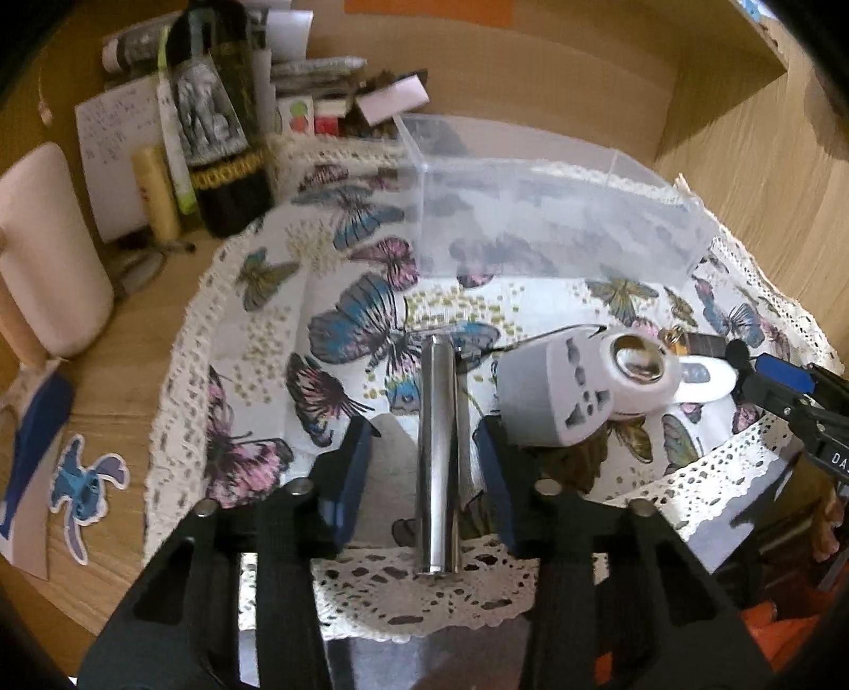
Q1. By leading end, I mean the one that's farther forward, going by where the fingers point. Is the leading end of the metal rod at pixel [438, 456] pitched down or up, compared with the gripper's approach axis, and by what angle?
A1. up by 33 degrees

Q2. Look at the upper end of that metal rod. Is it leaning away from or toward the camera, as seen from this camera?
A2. away from the camera

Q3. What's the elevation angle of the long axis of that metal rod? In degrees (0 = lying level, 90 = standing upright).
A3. 1 degree

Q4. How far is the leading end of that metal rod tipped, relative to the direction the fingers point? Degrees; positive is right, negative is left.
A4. 2

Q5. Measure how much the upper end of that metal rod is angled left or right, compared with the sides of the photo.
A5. 0 degrees

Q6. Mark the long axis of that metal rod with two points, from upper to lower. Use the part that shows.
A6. [438, 335] and [436, 575]

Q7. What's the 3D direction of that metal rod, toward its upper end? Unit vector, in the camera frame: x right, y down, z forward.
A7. (0.03, -0.75, 0.66)

